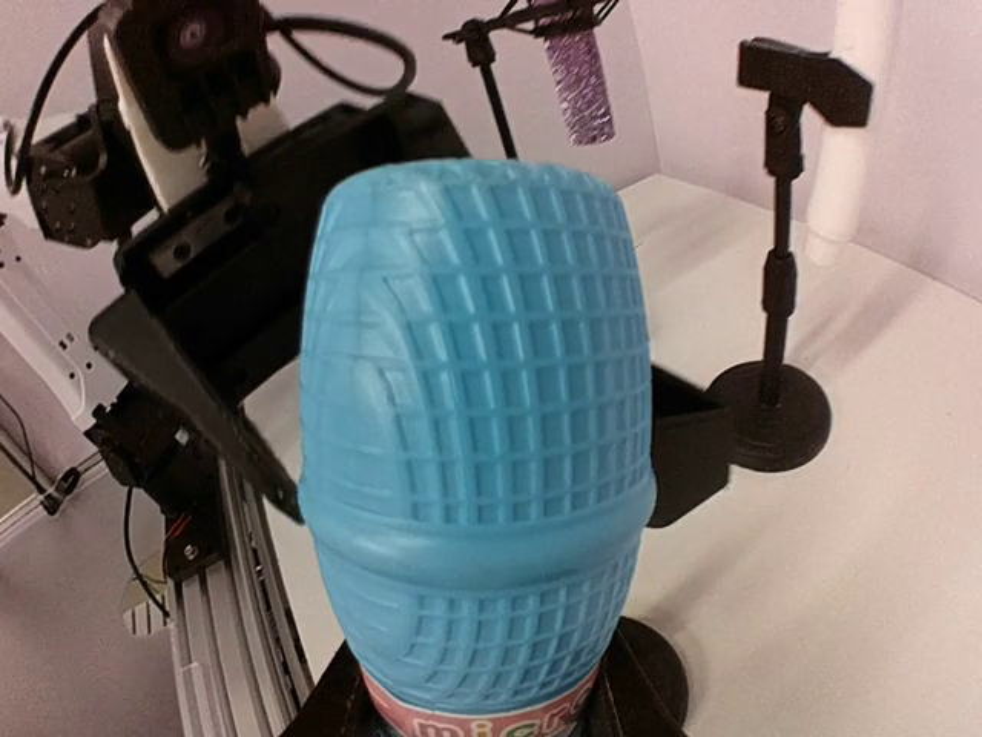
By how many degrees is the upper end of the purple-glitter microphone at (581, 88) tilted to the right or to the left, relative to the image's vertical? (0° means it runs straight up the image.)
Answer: Left by 14 degrees.
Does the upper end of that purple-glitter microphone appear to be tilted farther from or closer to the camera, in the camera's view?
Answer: Closer.
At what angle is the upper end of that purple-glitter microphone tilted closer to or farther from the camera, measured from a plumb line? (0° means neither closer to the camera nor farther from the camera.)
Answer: Farther by 3 degrees.
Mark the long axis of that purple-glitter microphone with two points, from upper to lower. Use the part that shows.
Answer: (567, 33) and (594, 144)
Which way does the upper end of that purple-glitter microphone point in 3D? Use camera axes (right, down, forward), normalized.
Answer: x=-0.28, y=-0.77, z=-0.57
